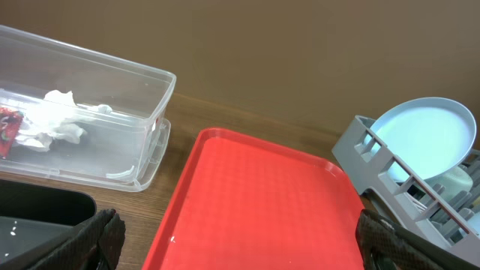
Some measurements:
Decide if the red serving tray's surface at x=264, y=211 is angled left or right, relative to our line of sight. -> right
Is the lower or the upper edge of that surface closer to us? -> lower
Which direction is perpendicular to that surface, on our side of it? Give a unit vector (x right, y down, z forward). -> x=0.30, y=-0.82, z=-0.48
